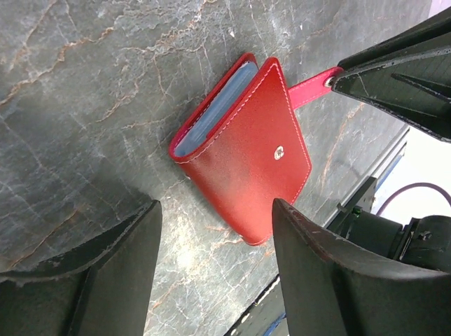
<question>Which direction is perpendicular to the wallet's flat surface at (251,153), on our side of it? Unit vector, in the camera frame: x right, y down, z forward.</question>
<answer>[0.68, 0.36, -0.64]</answer>
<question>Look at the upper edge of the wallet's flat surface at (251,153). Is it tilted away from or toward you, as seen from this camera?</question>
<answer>Toward</answer>
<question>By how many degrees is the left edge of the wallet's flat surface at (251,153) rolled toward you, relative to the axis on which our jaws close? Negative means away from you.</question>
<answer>41</answer>
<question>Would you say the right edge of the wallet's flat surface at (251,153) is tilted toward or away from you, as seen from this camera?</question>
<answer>Away</answer>
